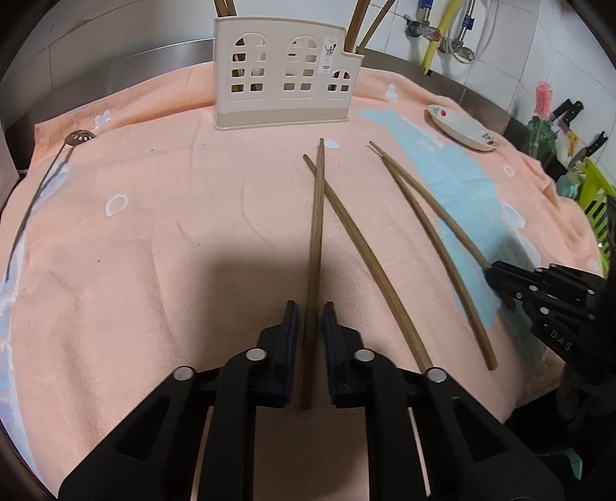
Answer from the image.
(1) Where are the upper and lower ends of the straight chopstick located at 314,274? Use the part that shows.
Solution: 321,138 and 306,408
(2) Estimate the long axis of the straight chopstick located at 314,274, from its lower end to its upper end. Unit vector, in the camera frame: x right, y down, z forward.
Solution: (0.06, -0.79, 0.60)
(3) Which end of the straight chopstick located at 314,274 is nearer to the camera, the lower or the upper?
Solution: the lower end
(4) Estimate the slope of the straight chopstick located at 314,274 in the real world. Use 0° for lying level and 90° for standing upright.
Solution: 1 degree
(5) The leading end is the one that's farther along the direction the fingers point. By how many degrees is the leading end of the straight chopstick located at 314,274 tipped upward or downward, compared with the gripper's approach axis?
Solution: 37 degrees upward
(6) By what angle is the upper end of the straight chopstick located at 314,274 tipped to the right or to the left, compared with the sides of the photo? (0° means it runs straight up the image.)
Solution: 3 degrees to the right
